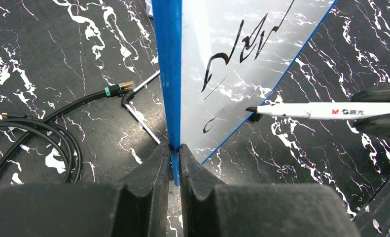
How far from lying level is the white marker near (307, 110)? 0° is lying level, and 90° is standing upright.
36°

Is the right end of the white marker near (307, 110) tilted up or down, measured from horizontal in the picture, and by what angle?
1° down

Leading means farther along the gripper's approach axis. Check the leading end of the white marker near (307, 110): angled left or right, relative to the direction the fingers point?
left

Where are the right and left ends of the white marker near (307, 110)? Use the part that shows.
(389, 112) and (245, 109)

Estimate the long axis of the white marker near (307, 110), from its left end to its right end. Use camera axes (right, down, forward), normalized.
[0.94, 0.04, -0.34]

